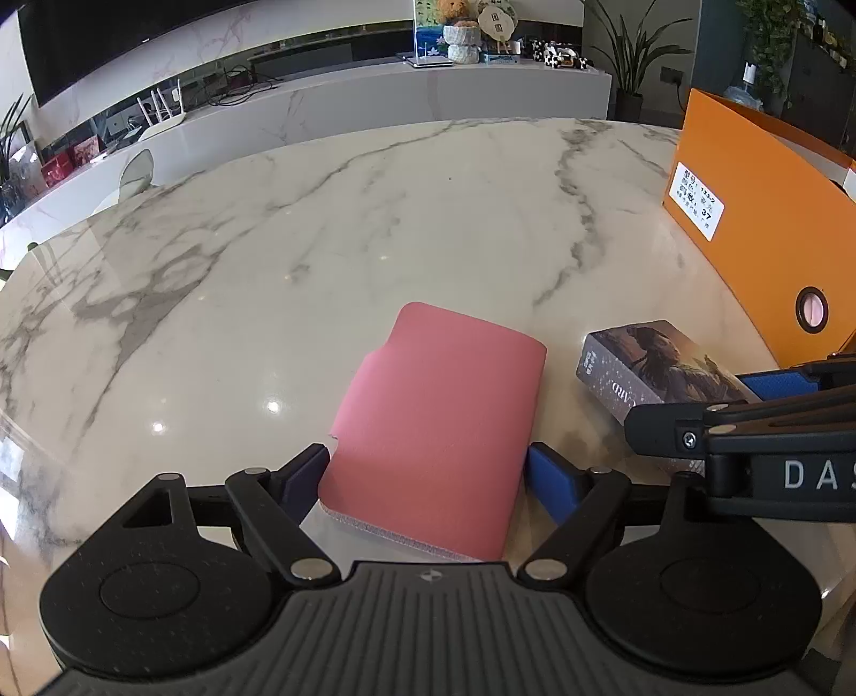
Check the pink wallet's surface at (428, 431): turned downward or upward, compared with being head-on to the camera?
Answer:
upward
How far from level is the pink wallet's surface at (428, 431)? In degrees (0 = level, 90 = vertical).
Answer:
5°
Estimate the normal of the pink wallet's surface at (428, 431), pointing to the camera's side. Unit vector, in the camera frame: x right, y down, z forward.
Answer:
x=0.00, y=-0.59, z=-0.81
